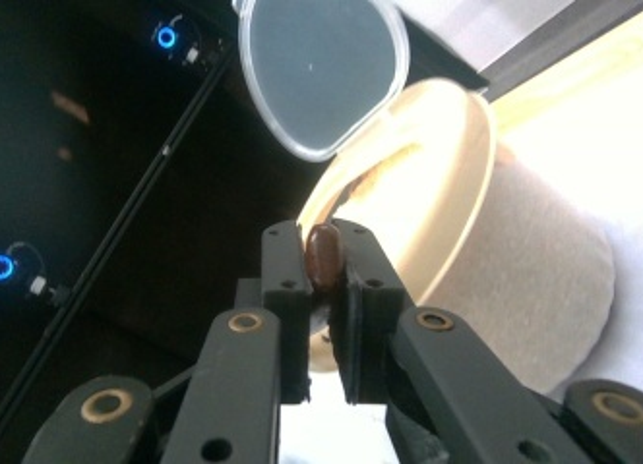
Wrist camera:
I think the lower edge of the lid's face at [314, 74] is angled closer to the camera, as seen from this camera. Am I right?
No.
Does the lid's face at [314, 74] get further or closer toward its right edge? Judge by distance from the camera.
Closer.
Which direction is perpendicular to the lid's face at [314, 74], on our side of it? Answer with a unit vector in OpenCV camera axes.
(-0.64, 0.58, -0.50)
